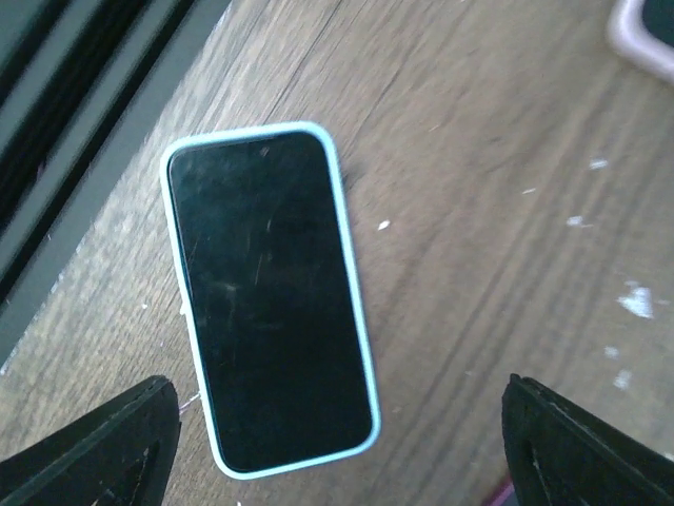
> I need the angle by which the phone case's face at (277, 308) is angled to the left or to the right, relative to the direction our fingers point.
Right by 11°.
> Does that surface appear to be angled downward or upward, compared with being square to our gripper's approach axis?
Up.
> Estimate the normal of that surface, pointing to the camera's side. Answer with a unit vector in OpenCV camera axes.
[0.17, 0.01, -0.99]
